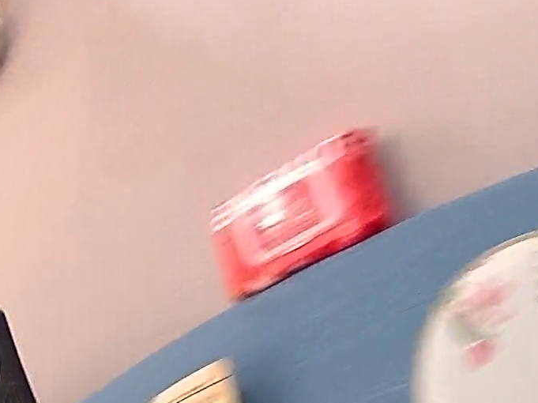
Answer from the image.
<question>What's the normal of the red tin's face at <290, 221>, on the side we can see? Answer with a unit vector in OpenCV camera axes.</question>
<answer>x=-0.56, y=-0.13, z=-0.82</answer>
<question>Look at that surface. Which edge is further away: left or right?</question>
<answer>The left edge.</answer>
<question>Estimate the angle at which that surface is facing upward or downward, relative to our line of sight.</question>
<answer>Upward by 7 degrees.</answer>
